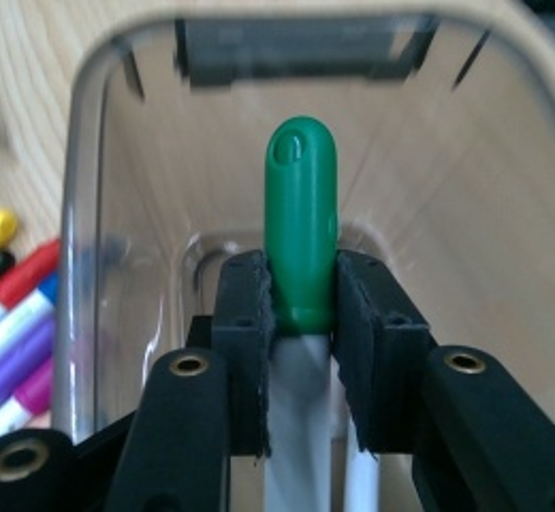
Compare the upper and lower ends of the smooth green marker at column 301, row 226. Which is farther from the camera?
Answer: Upper
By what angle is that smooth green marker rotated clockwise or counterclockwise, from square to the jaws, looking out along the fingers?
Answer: 1 deg clockwise
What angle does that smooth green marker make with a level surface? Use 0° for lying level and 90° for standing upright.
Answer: 18 deg
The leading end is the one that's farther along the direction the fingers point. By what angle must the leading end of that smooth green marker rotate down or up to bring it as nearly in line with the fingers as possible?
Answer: Turn it 66 deg down
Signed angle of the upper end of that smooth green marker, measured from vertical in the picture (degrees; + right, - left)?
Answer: 1
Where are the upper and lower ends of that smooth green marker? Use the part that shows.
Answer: column 303, row 116 and column 299, row 333
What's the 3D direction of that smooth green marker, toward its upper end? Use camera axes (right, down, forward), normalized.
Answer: x=0.02, y=-0.99, z=0.11
